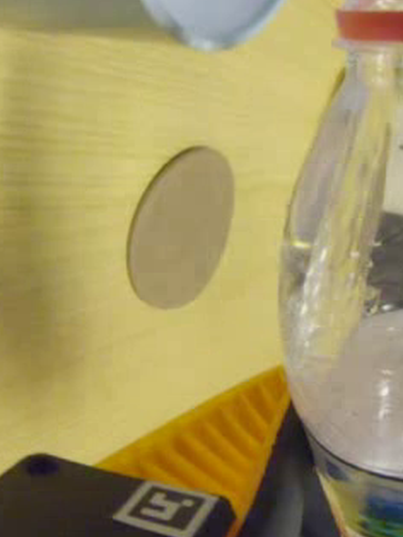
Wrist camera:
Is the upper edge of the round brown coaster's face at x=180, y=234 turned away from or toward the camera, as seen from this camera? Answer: Toward
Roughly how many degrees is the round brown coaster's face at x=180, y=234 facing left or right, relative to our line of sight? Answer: 56° right
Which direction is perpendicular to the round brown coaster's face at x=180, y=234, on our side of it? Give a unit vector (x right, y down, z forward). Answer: x=0.83, y=0.21, z=-0.51
